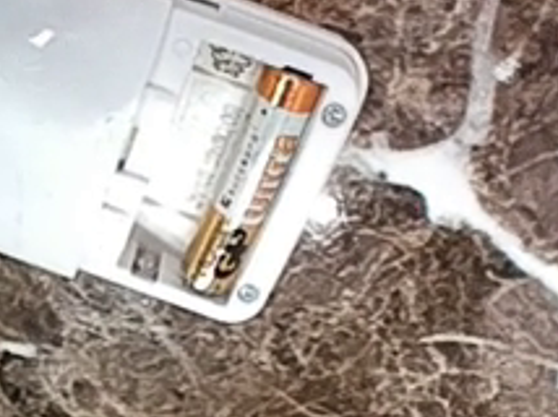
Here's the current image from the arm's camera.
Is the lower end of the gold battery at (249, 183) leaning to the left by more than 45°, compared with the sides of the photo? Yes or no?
no

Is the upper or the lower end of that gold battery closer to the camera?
the upper end

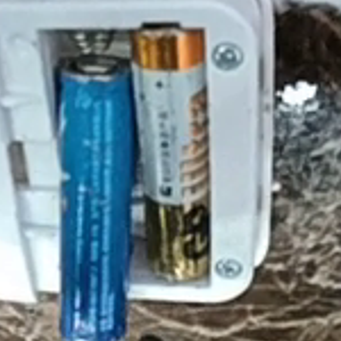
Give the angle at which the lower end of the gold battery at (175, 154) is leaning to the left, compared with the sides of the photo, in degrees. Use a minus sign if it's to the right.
-2

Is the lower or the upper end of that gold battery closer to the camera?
the upper end

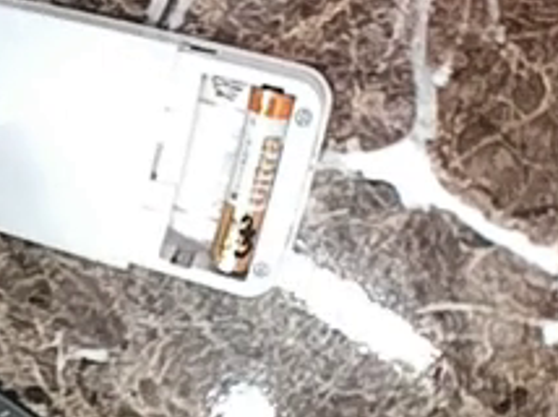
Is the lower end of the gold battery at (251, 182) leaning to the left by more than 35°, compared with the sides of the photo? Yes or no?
no

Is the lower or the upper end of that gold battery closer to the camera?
the upper end

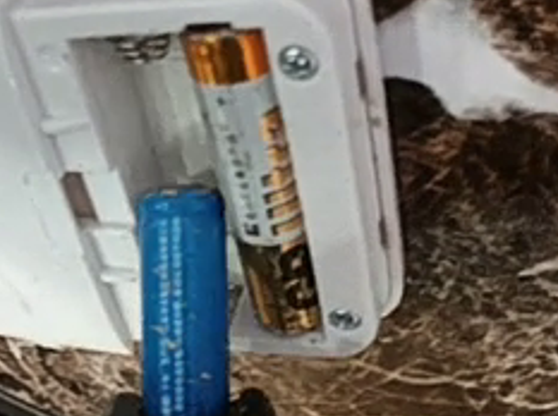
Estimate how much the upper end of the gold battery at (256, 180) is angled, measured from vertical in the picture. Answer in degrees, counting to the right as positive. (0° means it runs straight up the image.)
-13

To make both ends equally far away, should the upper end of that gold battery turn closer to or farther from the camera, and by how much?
turn it farther from the camera by 37°

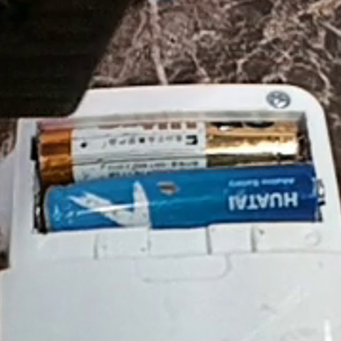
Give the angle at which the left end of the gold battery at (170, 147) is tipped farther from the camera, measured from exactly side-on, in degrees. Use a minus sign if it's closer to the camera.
-3

